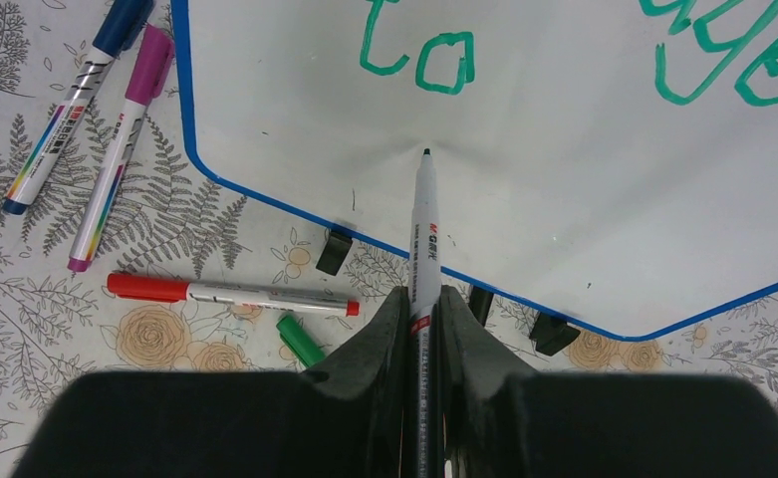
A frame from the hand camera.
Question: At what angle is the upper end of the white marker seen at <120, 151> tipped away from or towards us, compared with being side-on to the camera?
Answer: 4° towards.

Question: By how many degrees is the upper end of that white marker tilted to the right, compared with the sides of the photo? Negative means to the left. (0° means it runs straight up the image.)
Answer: 21

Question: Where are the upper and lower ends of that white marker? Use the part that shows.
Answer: <165, 33> and <74, 271>

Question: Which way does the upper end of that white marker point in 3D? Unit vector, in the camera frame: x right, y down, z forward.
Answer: [0.37, -0.93, -0.04]

